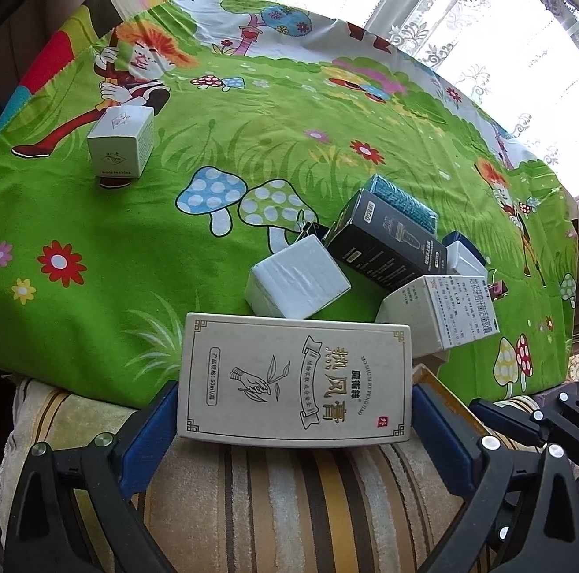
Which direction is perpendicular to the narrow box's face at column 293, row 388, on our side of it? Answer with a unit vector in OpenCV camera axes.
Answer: x=0.06, y=-0.35, z=-0.94
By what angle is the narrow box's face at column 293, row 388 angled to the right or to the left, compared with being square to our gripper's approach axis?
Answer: 5 degrees right
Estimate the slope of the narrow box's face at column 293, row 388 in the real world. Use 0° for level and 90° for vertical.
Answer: 13 degrees
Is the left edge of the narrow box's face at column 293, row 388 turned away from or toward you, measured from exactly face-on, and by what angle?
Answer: 4 degrees toward
